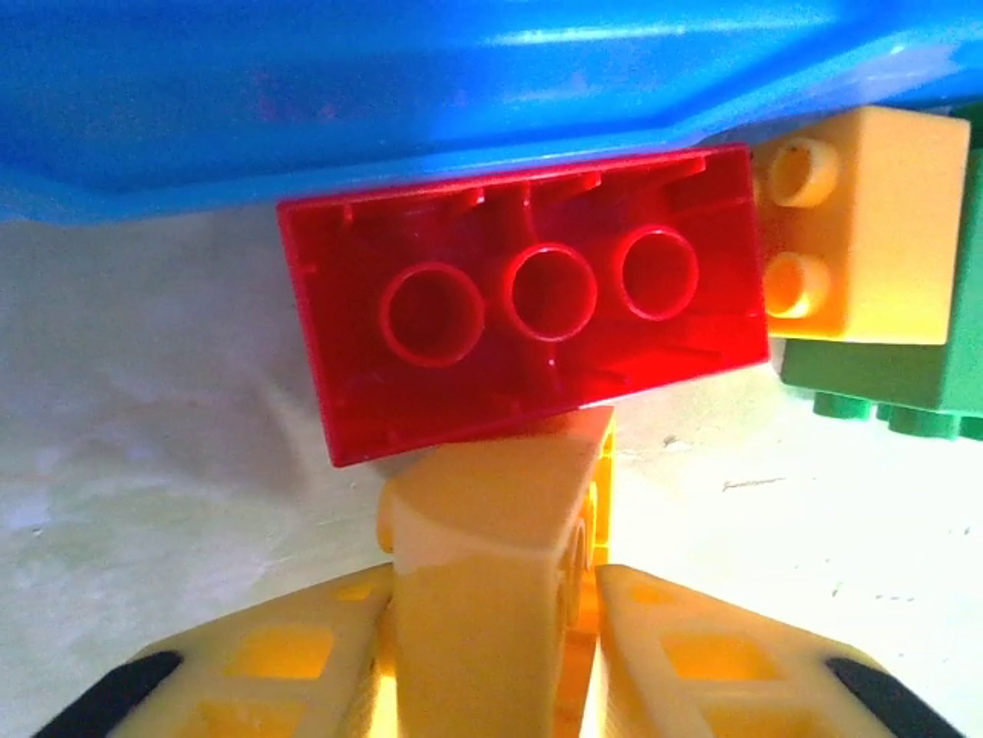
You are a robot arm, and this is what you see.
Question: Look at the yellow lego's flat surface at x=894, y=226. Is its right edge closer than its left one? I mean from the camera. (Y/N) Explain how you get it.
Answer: Normal (right, down, forward): [0.27, 0.11, -0.96]
Result: N

